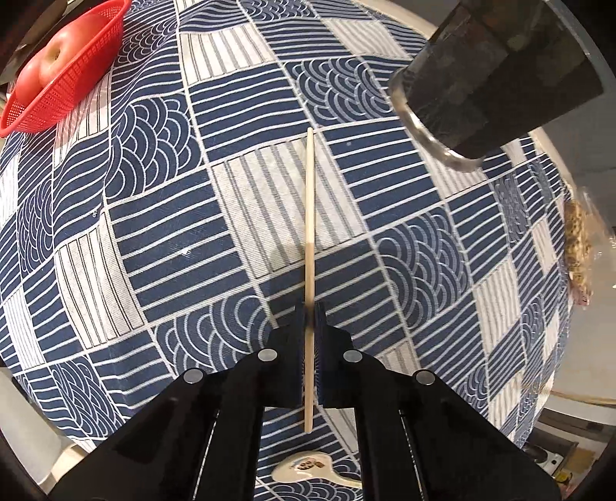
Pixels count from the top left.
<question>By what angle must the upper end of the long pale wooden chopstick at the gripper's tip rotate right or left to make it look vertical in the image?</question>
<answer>0°</answer>
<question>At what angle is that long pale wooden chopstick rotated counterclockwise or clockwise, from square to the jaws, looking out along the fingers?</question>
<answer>0°</answer>
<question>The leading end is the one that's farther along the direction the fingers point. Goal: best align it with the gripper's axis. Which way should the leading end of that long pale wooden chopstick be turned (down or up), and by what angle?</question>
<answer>turn it down by 68°</answer>
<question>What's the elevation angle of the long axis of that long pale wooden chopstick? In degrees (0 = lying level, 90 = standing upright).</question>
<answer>2°</answer>
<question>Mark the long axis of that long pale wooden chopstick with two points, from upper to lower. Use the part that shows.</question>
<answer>[309, 127] and [309, 432]</answer>
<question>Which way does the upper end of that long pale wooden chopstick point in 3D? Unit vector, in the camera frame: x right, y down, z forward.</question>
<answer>[0.00, -0.99, 0.11]</answer>
